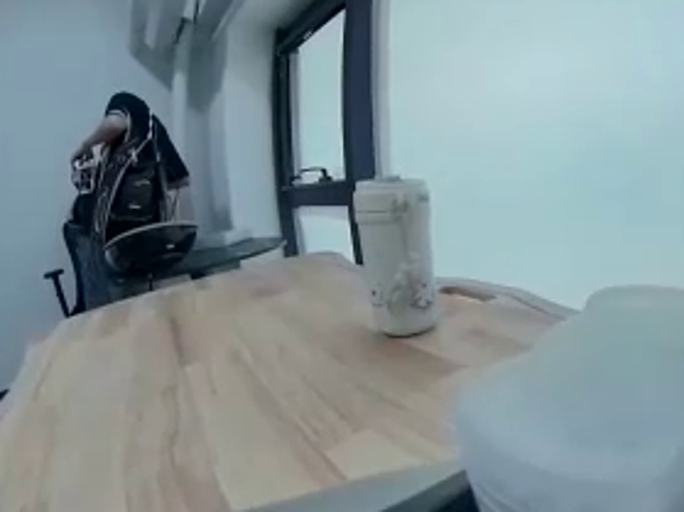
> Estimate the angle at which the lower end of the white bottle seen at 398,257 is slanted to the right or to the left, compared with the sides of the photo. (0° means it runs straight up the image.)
9° to the right
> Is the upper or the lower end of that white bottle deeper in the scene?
the lower end
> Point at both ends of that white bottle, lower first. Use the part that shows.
412,335 and 387,177
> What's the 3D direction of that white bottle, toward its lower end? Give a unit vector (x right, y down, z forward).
x=0.18, y=0.97, z=0.19
